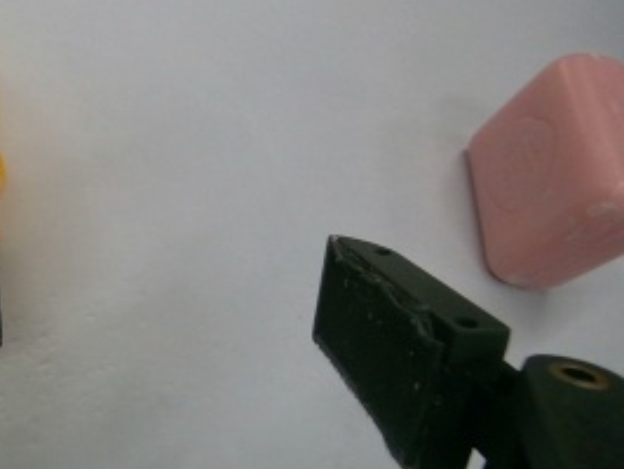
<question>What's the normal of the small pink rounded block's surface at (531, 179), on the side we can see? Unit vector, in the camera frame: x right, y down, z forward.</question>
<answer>[-0.91, -0.27, -0.33]</answer>
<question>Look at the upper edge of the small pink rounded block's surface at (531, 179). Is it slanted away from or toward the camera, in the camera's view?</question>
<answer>Away</answer>
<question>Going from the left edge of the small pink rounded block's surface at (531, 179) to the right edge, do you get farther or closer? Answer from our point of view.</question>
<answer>Closer</answer>
